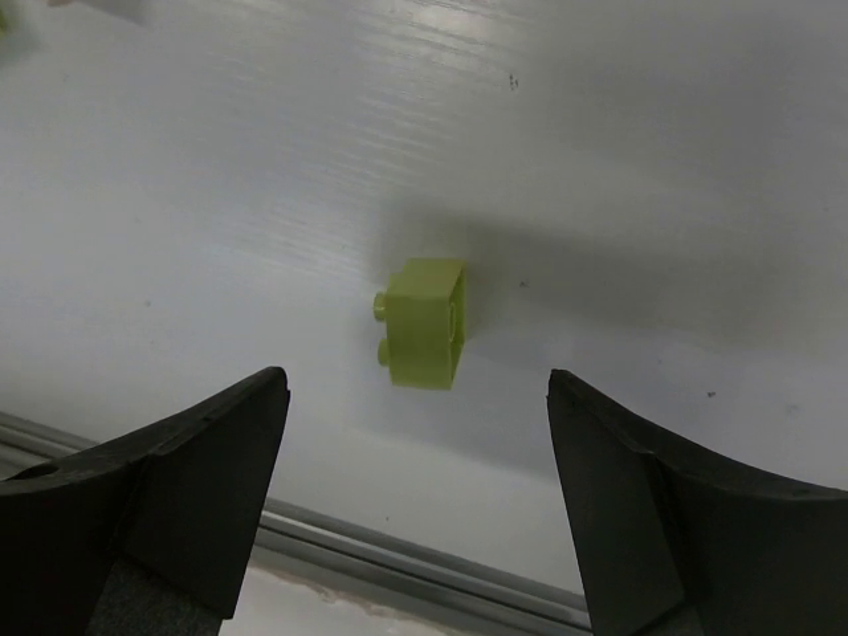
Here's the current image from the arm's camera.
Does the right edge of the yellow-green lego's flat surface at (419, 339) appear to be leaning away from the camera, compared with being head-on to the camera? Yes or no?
No

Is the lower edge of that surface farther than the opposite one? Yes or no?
Yes

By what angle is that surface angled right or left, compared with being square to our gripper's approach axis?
Left by 9°

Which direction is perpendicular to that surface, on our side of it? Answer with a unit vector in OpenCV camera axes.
x=-0.17, y=0.37, z=-0.91

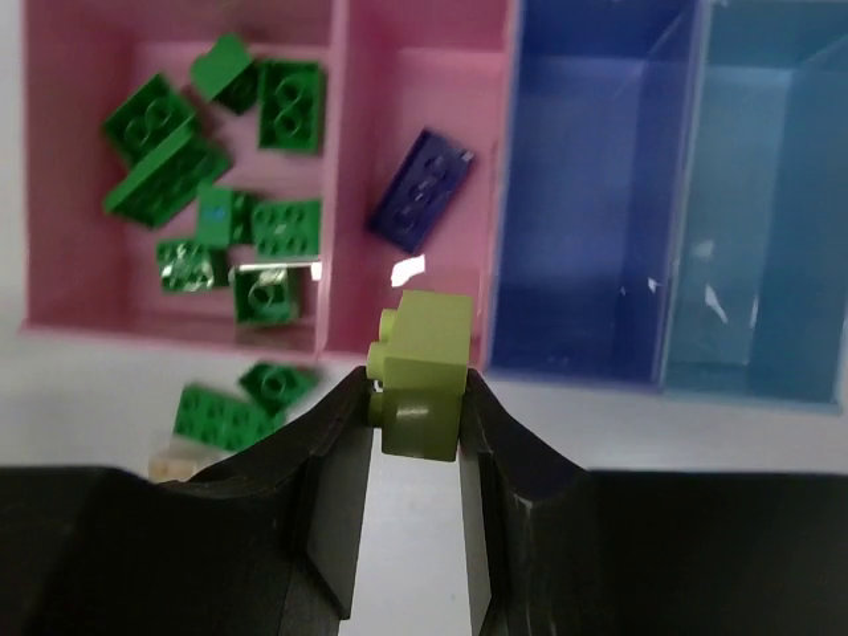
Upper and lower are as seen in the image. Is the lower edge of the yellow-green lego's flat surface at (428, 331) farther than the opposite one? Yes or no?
No

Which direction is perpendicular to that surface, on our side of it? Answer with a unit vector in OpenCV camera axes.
x=0.05, y=-0.82, z=-0.57

